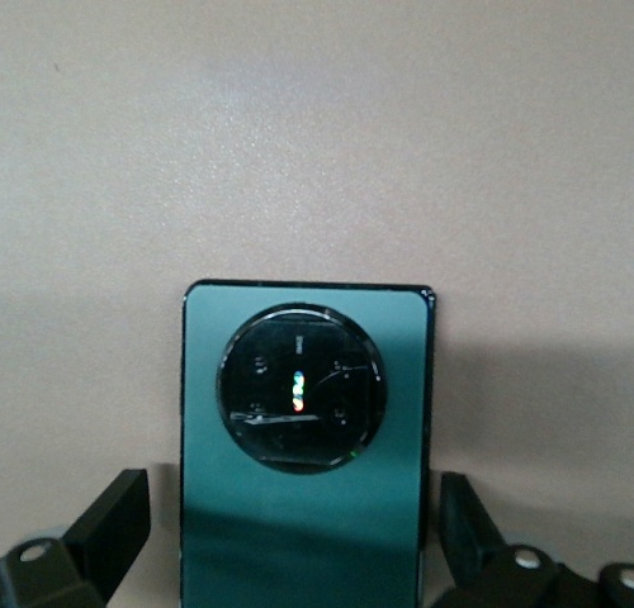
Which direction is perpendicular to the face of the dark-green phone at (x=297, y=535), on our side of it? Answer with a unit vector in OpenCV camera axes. (-0.13, 0.04, -0.99)
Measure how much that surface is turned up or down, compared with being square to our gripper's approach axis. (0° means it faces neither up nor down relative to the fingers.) Up by 4°
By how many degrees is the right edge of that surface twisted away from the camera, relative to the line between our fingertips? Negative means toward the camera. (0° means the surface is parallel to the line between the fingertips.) -7
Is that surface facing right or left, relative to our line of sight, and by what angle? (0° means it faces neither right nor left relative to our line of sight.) Left by 11°
